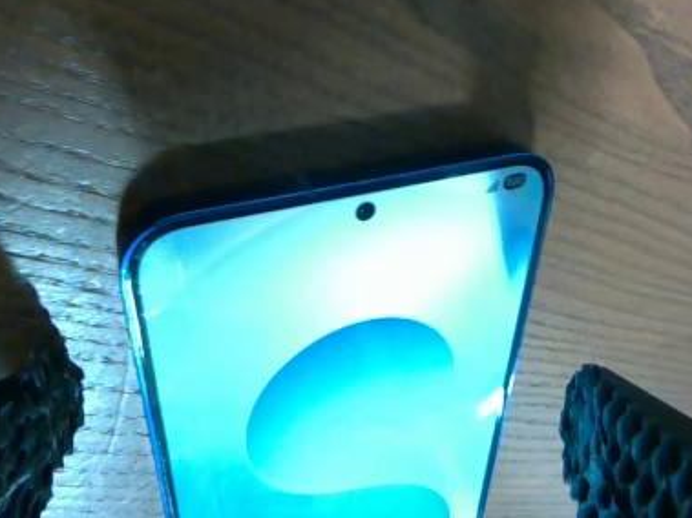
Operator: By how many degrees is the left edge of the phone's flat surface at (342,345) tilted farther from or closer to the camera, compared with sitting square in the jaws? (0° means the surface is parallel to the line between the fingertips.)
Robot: 21° closer
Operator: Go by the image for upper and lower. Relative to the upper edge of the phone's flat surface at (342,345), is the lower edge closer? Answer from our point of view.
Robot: no
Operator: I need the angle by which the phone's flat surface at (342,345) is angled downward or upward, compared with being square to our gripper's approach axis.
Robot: 1° down
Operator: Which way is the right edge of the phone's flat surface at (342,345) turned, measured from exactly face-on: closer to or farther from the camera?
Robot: farther
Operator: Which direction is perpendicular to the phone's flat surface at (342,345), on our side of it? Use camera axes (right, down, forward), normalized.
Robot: [0.40, 0.52, -0.76]
